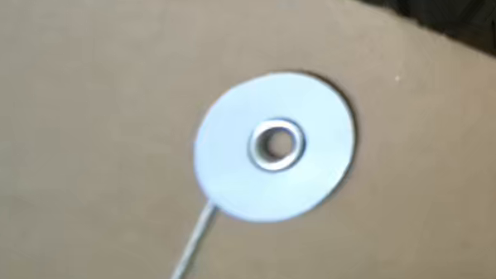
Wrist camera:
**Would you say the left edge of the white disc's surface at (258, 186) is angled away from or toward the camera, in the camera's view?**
Away.

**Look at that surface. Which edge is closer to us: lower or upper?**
The upper edge.

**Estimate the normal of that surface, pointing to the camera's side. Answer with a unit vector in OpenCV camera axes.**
[-0.36, 0.31, -0.88]

